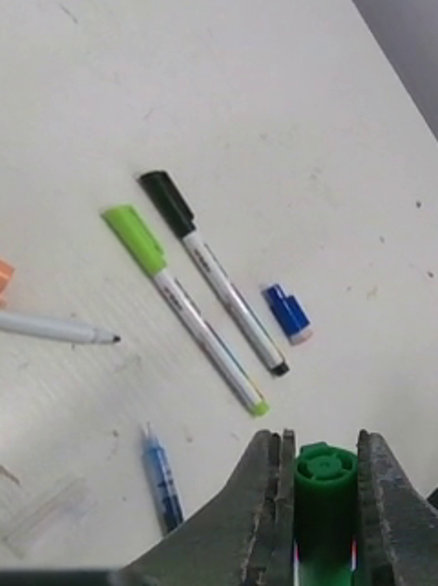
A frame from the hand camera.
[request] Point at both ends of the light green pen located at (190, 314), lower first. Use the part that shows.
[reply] (262, 415) and (113, 207)
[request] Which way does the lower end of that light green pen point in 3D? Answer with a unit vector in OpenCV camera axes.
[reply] (0.57, 0.82, 0.05)
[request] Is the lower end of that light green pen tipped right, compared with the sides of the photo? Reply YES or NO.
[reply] YES
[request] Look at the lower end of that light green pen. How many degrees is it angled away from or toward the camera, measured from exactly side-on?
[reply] 3 deg away from the camera.
